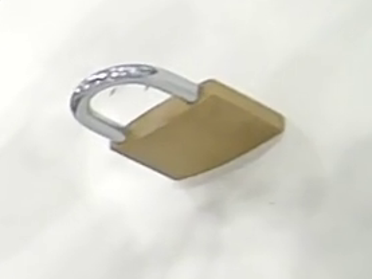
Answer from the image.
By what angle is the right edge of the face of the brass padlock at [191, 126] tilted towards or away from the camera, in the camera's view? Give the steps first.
Normal (right, down, forward): x=-0.10, y=0.72, z=-0.69
Result: towards by 7 degrees
